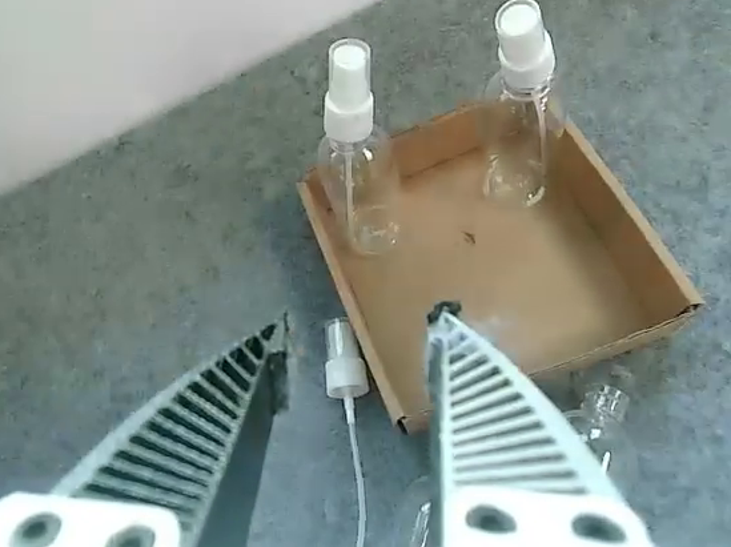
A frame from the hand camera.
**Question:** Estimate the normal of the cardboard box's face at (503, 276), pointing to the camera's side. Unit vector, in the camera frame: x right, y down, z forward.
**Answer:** x=-0.15, y=-0.38, z=-0.91

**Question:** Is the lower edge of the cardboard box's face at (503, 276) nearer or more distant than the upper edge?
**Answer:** Nearer.

